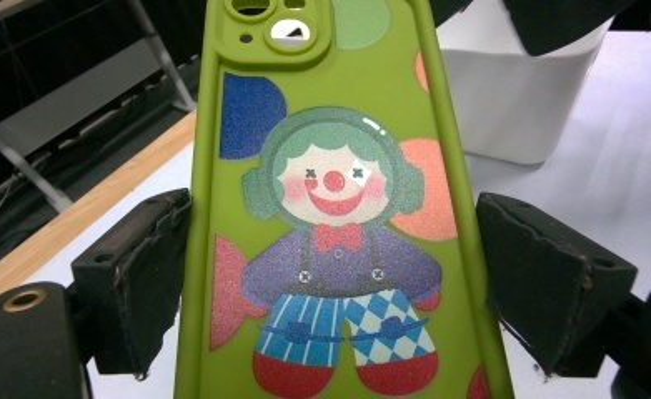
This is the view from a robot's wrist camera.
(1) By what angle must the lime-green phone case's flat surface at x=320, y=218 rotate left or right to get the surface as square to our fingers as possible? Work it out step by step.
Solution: Normal (right, down, forward): x=0.09, y=-0.34, z=-0.94
Fingers: x=-0.07, y=-0.30, z=0.95
Result: Turn it left by 1 degree.
